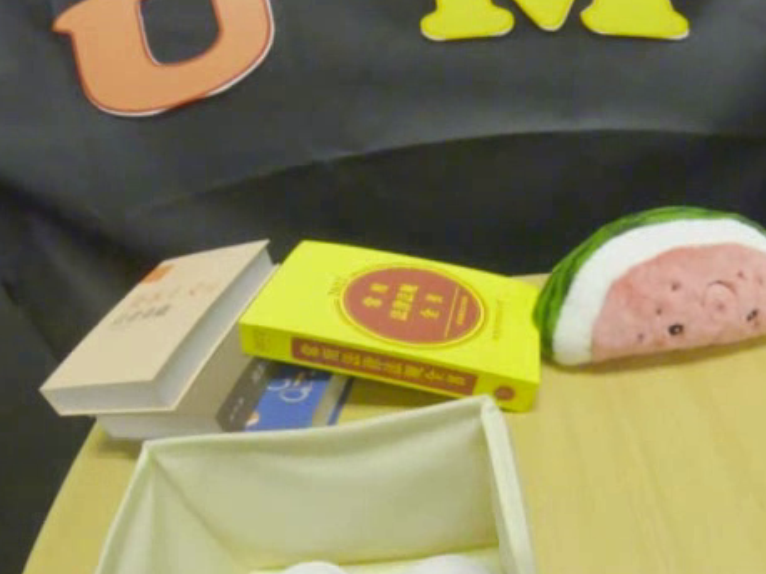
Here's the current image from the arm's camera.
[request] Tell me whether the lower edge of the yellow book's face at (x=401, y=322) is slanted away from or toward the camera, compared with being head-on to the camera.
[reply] Toward.
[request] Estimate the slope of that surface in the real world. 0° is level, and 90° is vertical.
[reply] 21 degrees.
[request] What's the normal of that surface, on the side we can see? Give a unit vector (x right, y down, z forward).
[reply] [0.12, -0.79, -0.60]
